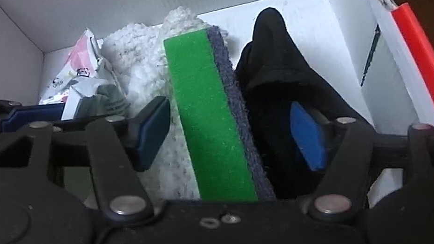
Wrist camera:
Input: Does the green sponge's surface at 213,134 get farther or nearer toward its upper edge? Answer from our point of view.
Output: Farther.
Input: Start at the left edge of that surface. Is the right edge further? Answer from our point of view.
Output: No.
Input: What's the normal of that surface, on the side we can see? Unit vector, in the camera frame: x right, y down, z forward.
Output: x=-0.20, y=-0.25, z=-0.95
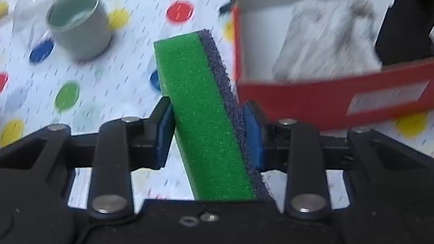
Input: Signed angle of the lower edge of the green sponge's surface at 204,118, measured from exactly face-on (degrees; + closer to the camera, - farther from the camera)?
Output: 24
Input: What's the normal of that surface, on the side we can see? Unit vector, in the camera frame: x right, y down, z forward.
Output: x=-0.02, y=-0.40, z=-0.92
